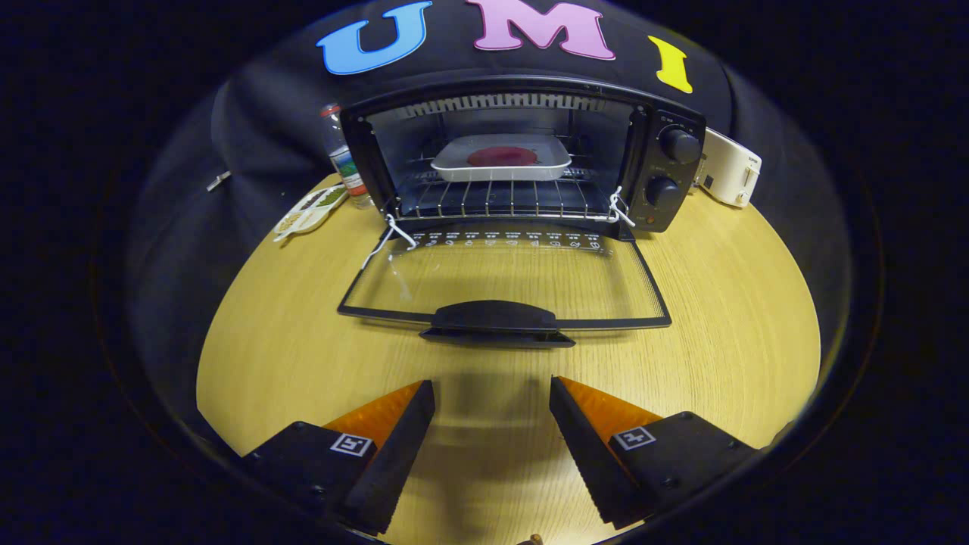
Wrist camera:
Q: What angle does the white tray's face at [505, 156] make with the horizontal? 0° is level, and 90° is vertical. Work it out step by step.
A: Normal (right, down, forward): (-0.11, -0.59, -0.80)
Up: (-0.13, -0.59, -0.79)
Result: 1°.
